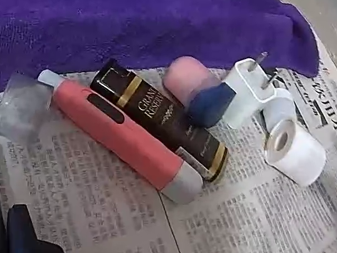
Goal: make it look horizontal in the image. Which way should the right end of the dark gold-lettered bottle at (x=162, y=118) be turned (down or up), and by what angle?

turn it up by 38 degrees

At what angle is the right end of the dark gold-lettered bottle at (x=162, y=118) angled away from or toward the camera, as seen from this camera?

away by 6 degrees

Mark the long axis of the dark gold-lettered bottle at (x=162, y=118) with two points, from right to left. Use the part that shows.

(x=223, y=169) and (x=98, y=70)

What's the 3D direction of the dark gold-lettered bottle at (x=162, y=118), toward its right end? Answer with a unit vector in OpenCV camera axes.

x=0.79, y=0.59, z=0.13

